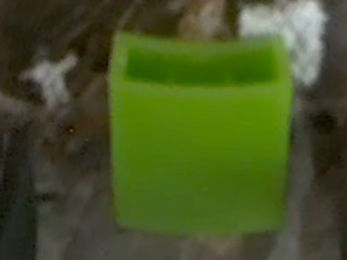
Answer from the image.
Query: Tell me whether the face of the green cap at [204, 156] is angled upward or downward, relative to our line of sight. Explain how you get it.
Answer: Normal (right, down, forward): (-0.02, 0.61, -0.79)
Result: Downward
